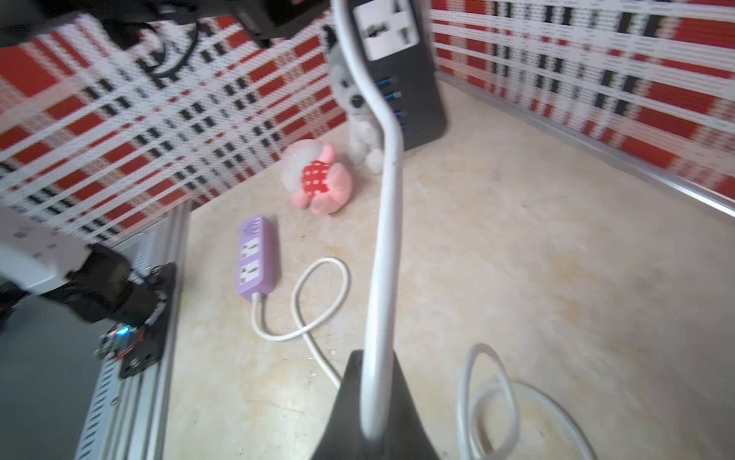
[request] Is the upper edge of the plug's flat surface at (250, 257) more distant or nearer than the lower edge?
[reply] more distant
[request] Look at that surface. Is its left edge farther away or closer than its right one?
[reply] farther away
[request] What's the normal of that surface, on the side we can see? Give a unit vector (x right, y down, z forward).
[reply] [-0.31, -0.59, -0.75]
